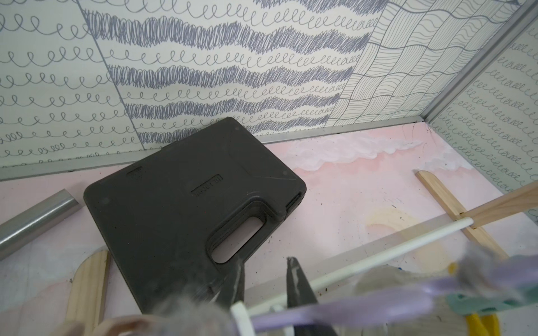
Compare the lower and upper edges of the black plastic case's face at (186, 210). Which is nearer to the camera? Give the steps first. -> Normal (right, down, forward): (0.19, -0.59, -0.79)
Result: The lower edge
